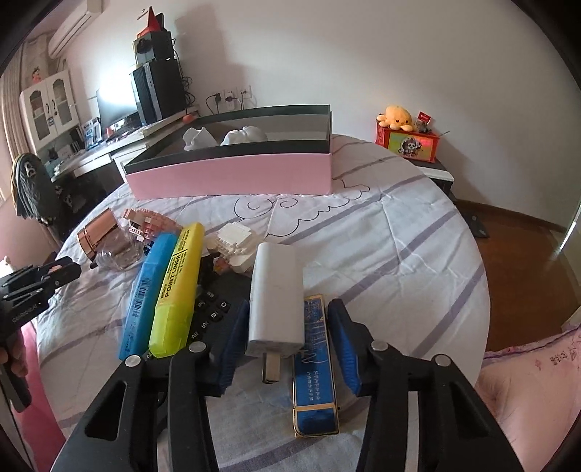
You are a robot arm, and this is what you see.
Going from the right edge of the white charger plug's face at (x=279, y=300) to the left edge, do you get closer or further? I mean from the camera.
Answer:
Closer.
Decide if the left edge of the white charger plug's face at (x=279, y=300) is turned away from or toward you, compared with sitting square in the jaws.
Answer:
Toward.
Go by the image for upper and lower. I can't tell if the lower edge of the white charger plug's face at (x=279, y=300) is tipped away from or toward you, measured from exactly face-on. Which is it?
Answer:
Toward.
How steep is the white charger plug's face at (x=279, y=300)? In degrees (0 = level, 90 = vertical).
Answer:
19°.
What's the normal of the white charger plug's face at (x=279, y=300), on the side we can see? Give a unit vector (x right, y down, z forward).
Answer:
(0.25, -0.69, -0.68)
